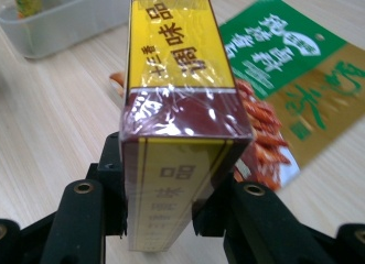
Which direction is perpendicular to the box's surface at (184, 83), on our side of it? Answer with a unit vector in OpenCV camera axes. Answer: x=0.17, y=-0.52, z=-0.84
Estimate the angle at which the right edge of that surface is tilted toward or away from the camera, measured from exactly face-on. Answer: Away by 13 degrees.
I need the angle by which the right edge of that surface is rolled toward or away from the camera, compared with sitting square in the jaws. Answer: Toward by 1 degree.
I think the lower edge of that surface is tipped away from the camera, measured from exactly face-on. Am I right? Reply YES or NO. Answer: NO
